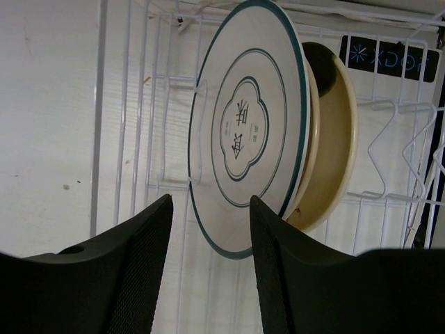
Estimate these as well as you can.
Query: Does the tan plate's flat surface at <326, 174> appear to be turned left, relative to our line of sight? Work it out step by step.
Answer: Normal (right, down, forward): x=-0.93, y=-0.12, z=-0.35
Result: yes
